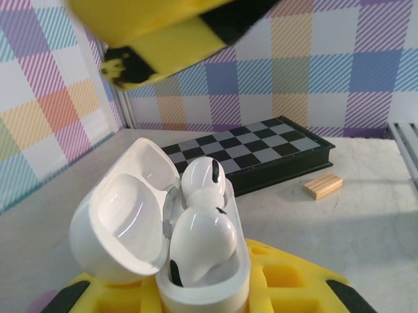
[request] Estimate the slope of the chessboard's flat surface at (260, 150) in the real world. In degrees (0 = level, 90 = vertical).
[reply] 0°
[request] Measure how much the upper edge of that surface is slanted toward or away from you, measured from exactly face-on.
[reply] Away from me by 60°
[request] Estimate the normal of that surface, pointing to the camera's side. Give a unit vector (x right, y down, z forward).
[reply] [-0.13, -0.86, -0.50]
